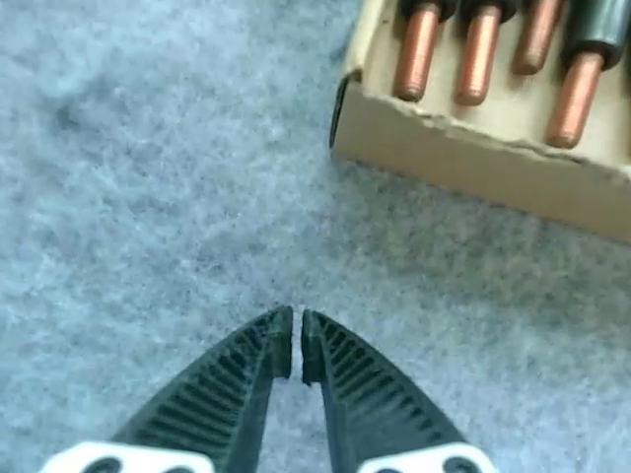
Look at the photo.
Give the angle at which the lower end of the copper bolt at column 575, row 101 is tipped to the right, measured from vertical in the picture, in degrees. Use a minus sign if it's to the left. -18
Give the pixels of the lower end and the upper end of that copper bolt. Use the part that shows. column 559, row 147 and column 591, row 52
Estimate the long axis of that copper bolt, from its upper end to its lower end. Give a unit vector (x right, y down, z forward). x=-0.33, y=0.94, z=-0.02
